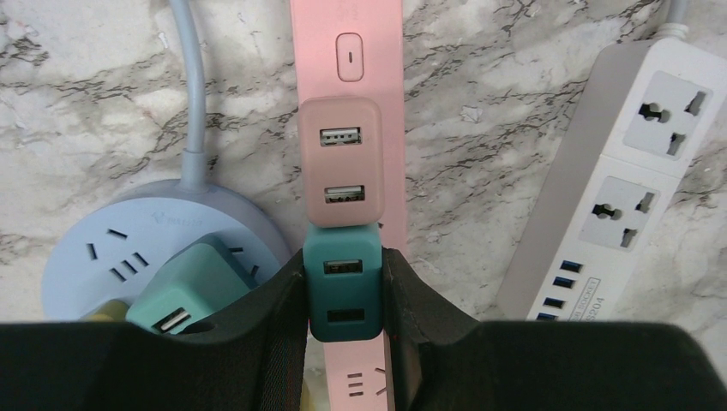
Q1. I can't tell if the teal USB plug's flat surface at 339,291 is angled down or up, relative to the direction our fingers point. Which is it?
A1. up

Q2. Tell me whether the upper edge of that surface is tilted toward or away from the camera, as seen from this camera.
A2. toward

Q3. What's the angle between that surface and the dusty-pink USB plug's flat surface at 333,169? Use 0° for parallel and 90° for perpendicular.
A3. 0°

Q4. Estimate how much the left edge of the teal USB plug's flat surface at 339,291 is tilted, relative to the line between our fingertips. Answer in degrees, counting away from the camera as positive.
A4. -3

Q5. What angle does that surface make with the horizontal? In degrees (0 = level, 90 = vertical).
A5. 5°

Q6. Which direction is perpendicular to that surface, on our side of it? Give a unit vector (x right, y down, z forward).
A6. x=0.05, y=0.25, z=-0.97

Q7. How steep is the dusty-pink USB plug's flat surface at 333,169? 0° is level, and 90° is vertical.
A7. 5°

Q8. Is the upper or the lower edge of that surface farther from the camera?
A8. lower

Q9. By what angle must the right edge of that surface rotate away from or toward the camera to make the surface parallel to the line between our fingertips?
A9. turn it 2° toward the camera

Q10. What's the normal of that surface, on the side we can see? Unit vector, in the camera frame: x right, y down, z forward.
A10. x=0.04, y=0.25, z=-0.97

